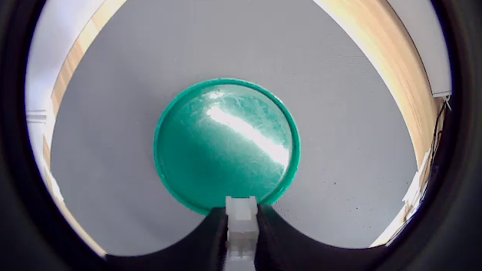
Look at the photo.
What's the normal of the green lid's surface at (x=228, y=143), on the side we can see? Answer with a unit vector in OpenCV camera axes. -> (0.04, 0.09, -1.00)
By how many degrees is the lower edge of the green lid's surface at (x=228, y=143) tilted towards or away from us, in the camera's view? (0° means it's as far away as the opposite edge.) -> away by 7 degrees
